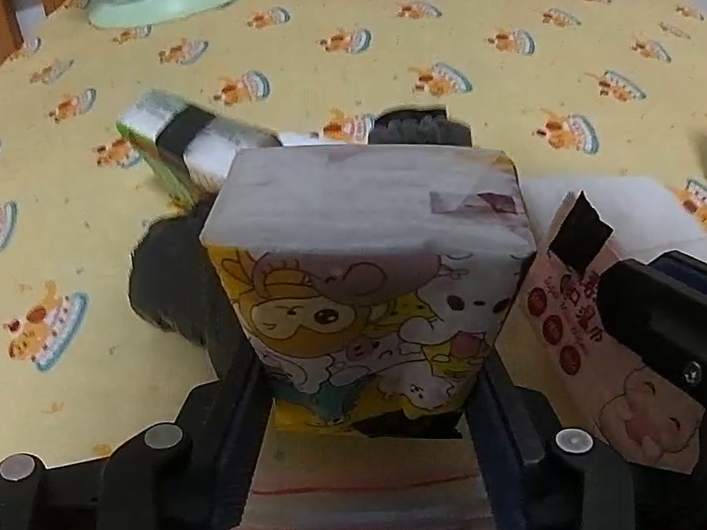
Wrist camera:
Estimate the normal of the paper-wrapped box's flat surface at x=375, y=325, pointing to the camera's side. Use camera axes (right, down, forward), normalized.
x=-0.01, y=0.72, z=-0.69
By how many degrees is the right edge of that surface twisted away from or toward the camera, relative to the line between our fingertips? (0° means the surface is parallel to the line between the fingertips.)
0°.
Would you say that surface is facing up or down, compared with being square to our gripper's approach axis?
Down.
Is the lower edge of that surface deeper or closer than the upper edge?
Deeper.
